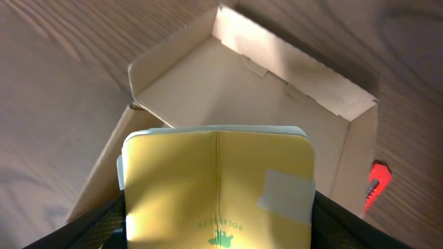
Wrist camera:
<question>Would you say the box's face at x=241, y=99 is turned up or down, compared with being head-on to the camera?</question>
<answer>Up.</answer>
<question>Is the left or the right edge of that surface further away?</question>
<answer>Right.</answer>
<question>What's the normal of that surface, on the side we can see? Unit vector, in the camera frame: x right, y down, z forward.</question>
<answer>(0.26, -0.51, -0.82)</answer>
